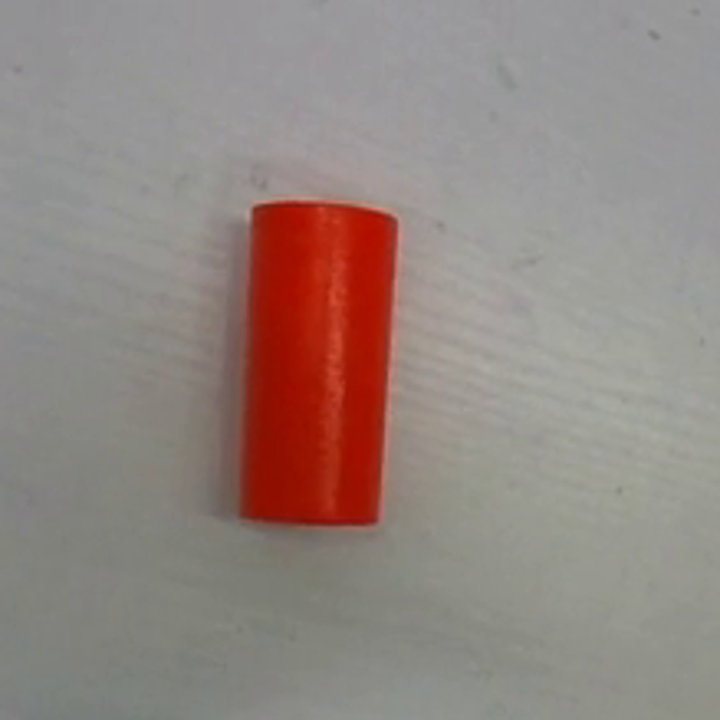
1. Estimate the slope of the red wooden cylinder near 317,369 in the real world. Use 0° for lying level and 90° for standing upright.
1°
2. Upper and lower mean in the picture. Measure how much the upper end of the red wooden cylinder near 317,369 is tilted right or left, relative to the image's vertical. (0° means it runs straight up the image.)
2° right
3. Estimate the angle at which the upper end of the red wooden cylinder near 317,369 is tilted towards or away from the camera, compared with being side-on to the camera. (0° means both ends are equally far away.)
1° away
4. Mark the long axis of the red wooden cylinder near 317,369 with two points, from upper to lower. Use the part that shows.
322,202 and 313,525
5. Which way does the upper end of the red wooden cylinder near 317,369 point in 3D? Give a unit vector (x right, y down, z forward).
(0.05, -1.00, 0.03)
